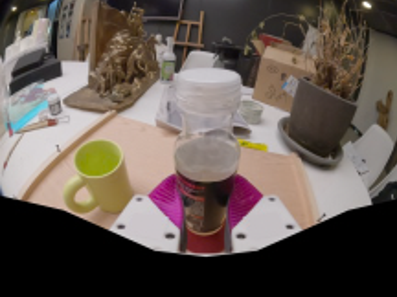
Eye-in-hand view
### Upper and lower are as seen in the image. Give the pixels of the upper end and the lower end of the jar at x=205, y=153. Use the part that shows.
x=204, y=68 and x=207, y=235

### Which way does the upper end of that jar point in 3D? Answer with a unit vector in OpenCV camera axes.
x=-0.03, y=-0.83, z=-0.55

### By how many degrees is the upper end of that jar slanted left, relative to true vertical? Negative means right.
11

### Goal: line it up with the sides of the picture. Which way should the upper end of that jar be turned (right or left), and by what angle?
turn it right by 1 deg

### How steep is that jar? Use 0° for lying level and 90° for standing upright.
79 deg

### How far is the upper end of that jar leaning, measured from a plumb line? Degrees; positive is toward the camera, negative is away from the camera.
-4

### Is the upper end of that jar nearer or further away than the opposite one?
nearer

